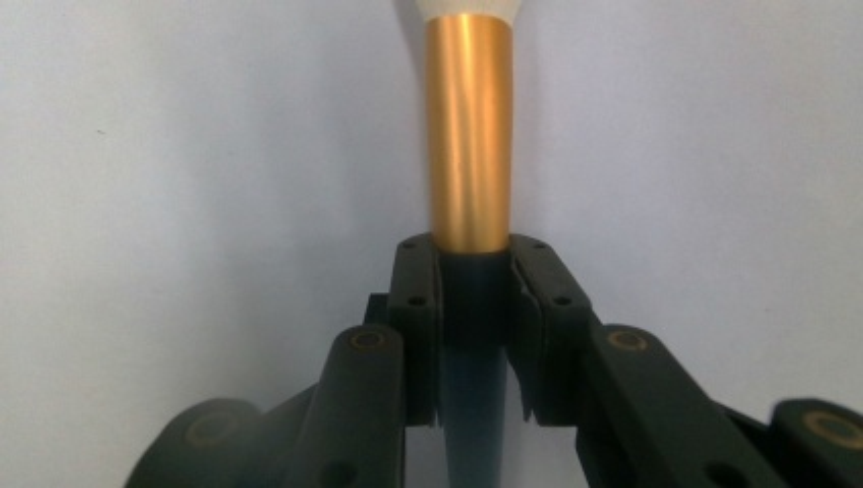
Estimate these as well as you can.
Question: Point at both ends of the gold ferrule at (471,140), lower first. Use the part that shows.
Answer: (471,253) and (470,15)

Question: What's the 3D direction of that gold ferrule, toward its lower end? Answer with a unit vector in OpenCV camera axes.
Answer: [0.02, 0.99, 0.14]

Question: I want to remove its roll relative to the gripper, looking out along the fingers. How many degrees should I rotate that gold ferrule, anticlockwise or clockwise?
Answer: Turn it clockwise by 1 degree

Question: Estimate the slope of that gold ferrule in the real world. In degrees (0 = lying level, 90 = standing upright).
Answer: 1 degree

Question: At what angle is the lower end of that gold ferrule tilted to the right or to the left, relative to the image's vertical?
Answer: 0 degrees

